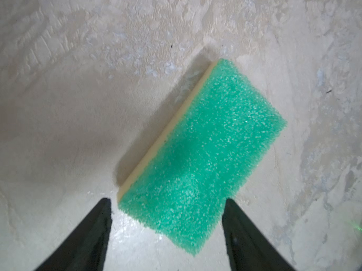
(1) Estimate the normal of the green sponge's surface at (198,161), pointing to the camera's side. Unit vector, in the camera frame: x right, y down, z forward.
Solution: [0.29, 0.20, -0.94]
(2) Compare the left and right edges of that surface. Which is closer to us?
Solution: left
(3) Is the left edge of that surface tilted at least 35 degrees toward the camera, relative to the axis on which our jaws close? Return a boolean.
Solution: false
